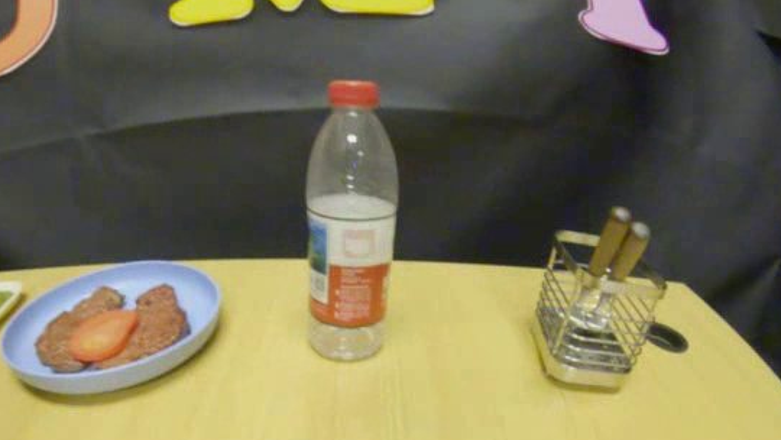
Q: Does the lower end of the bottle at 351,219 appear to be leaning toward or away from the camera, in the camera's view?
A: Away
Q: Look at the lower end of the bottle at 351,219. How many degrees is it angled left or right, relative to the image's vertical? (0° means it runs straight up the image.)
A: 0 degrees
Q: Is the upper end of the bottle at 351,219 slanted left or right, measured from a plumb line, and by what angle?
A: 0 degrees
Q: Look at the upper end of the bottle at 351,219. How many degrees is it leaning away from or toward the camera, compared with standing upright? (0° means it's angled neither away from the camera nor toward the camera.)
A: 5 degrees away
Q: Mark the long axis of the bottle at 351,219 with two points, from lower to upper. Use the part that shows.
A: 348,360 and 347,81
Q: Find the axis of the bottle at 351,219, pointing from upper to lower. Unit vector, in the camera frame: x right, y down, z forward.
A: (-0.04, 0.98, 0.18)
